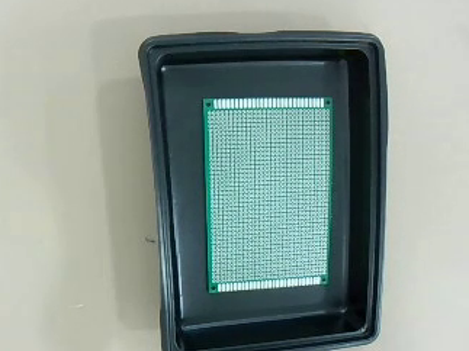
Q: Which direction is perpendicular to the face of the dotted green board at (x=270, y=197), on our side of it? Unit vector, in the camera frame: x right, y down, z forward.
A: [0.20, 0.14, -0.97]
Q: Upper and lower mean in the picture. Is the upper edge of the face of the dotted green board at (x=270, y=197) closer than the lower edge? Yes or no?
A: yes
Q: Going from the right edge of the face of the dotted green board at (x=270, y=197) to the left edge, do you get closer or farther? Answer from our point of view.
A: closer
